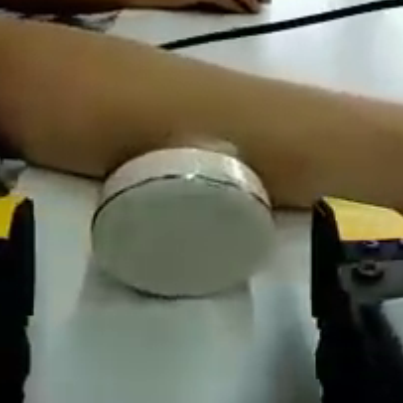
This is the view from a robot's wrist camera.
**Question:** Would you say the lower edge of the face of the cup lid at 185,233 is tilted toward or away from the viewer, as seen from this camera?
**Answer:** away from the viewer

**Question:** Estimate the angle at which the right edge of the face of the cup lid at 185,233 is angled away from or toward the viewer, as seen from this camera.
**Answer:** away from the viewer by 2 degrees

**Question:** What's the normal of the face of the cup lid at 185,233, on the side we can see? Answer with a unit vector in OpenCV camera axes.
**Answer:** (0.05, 0.67, -0.74)

